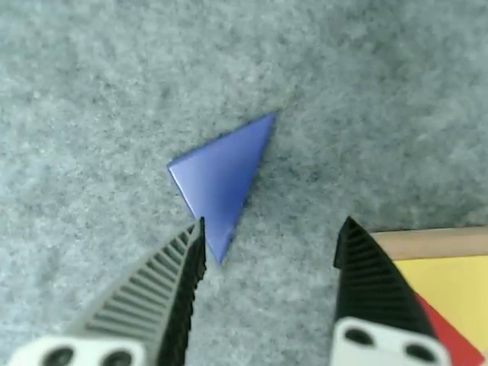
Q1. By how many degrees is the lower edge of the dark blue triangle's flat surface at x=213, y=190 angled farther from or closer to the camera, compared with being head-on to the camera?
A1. Farther by 10°

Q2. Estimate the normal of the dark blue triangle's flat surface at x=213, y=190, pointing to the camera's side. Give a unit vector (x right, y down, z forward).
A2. (0.06, 0.15, -0.99)

